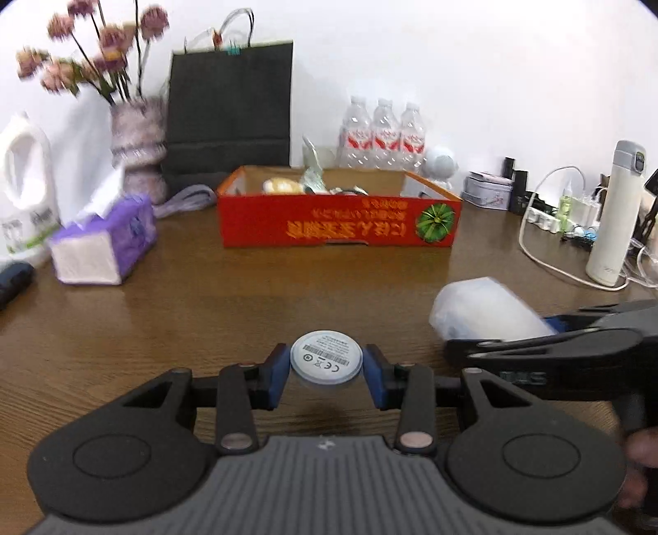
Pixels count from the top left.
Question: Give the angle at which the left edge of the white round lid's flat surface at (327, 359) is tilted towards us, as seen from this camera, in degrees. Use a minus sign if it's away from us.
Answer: 1

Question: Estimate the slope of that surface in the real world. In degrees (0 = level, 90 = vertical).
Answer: 8 degrees

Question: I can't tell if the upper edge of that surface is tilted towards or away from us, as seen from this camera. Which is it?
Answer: Away

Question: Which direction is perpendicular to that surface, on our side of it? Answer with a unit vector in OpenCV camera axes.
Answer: (0.02, -0.82, -0.57)

